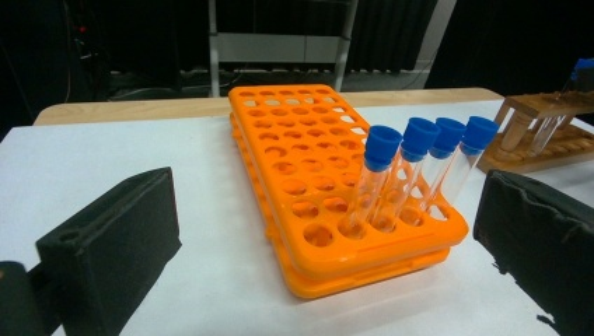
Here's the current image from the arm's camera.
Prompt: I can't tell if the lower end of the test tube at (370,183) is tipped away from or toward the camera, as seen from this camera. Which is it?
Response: Away.

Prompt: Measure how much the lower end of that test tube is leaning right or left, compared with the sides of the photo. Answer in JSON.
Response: {"direction": "left", "degrees": 21}

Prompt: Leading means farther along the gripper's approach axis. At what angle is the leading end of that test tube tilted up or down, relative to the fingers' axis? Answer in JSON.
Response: {"direction": "down", "degrees": 63}

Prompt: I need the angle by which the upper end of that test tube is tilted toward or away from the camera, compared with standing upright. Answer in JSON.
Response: {"direction": "toward", "degrees": 7}

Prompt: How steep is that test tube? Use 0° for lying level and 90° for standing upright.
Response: 83°.

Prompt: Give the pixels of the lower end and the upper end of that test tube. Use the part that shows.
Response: (348,237) and (391,127)

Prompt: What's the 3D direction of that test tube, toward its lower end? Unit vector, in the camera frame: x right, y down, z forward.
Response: (-0.10, 0.71, 0.70)

